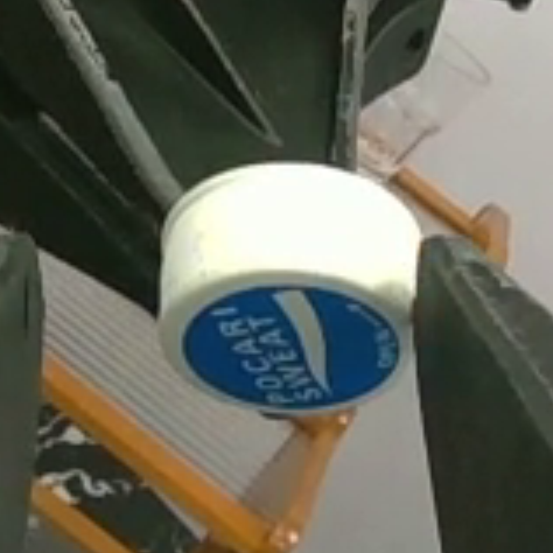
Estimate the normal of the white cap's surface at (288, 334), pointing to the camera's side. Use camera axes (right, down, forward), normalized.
x=-0.07, y=0.76, z=-0.65
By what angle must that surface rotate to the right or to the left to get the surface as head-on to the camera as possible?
turn it right by 6°
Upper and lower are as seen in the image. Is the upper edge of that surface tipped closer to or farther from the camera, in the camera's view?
closer
